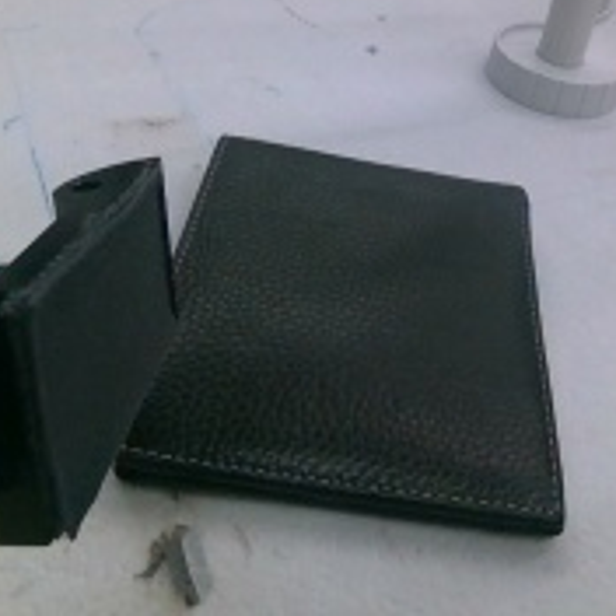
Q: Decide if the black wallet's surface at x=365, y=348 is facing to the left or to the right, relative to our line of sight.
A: To the right
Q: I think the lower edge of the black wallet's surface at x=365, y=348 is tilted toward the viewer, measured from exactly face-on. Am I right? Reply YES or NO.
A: YES
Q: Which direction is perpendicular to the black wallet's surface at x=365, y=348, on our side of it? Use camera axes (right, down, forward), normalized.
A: (0.08, -0.66, -0.75)
